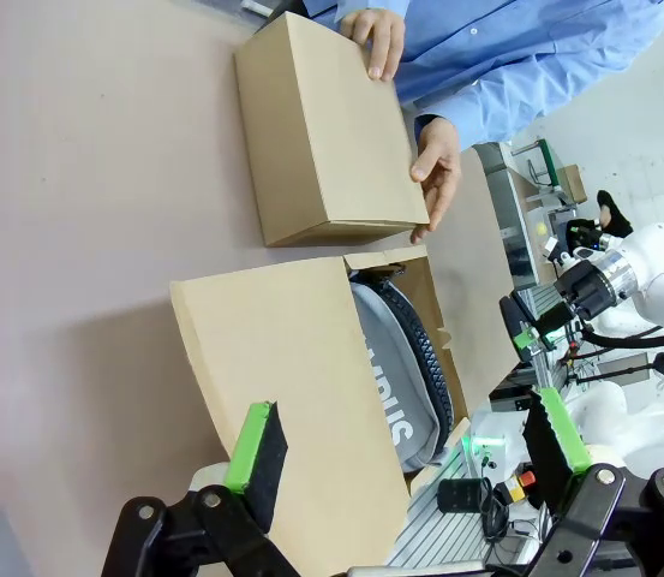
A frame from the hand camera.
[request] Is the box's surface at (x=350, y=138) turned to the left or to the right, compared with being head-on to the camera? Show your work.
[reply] Normal (right, down, forward): [0.75, -0.20, -0.63]
Result: to the right
